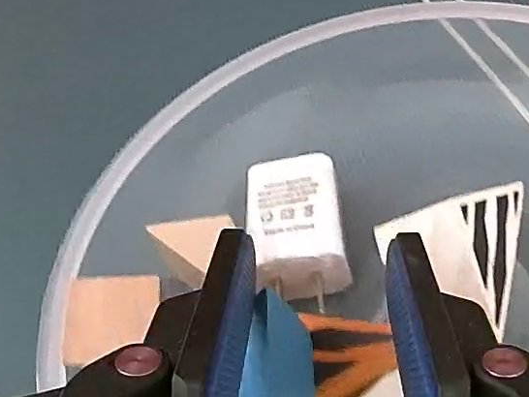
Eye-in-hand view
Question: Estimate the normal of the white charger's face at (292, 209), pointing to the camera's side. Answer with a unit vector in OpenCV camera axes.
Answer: x=-0.22, y=-0.65, z=-0.73

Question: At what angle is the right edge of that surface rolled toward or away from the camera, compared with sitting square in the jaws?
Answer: toward the camera by 10 deg

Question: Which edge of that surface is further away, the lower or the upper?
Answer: the upper edge

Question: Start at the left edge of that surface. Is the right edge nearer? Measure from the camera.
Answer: yes

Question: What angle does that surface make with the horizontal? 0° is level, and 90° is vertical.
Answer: 3 deg

